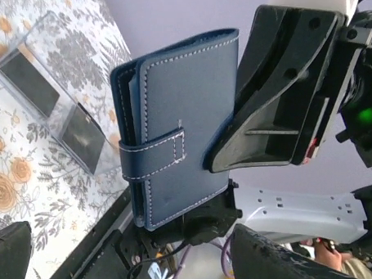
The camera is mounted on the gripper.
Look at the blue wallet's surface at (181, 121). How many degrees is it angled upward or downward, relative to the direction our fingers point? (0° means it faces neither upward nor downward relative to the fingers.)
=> 15° upward
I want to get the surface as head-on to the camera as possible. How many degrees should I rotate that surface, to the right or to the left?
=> turn it 46° to the left
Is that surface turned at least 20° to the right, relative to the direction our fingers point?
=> yes
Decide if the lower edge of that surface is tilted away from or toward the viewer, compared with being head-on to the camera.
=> away from the viewer
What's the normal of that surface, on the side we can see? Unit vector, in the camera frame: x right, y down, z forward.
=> x=0.69, y=0.38, z=-0.62
